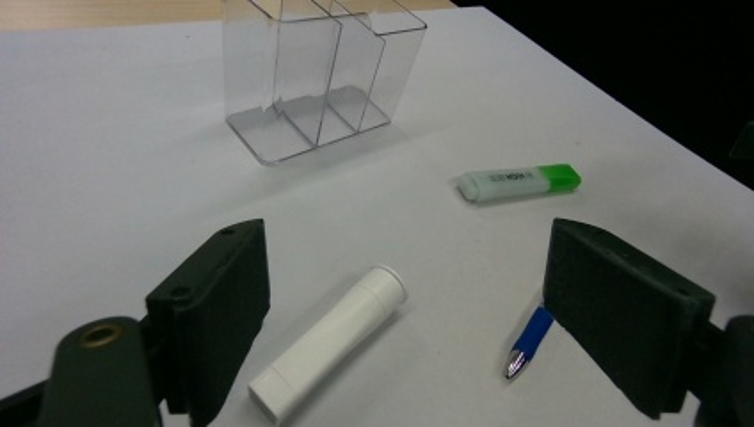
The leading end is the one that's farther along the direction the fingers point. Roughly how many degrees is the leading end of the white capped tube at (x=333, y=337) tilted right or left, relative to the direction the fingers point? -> 41° right
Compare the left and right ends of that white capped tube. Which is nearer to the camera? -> the left end
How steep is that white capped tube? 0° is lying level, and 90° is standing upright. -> 3°
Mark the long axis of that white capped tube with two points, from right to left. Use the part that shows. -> (x=396, y=274) and (x=261, y=408)
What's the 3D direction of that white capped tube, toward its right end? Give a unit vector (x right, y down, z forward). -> x=0.63, y=-0.50, z=0.59
